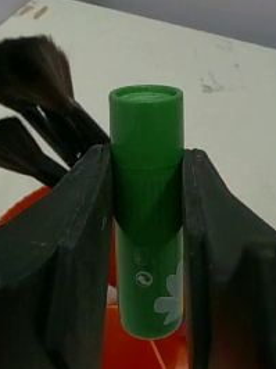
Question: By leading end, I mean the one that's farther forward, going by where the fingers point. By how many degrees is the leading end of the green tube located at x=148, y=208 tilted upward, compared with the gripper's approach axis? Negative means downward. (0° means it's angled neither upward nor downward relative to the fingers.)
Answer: 53

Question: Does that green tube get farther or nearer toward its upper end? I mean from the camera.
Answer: Nearer.

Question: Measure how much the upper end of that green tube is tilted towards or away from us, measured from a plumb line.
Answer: Away by 25 deg.

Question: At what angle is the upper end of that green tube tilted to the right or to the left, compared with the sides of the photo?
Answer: Left by 2 deg.

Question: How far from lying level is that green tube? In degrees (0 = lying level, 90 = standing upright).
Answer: 65 deg.

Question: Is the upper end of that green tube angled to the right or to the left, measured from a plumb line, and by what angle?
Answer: Left by 6 deg.

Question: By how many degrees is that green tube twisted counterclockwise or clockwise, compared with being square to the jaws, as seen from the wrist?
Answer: CCW by 1 deg.

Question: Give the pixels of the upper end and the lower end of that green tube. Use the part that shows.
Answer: x=143, y=86 and x=153, y=339

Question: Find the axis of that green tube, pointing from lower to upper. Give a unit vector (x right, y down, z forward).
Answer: (-0.04, -0.93, -0.37)

